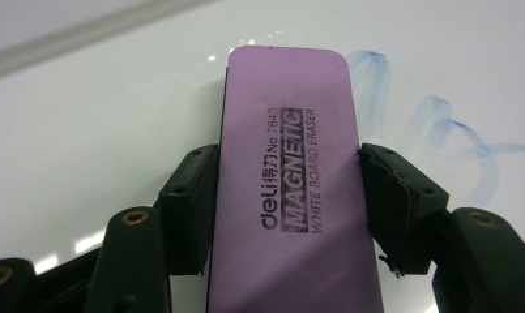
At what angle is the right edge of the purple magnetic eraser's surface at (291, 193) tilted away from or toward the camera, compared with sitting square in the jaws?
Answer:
3° away from the camera
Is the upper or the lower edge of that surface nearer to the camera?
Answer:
the lower edge
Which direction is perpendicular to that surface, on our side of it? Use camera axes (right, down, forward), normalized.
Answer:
x=0.05, y=-0.38, z=-0.92
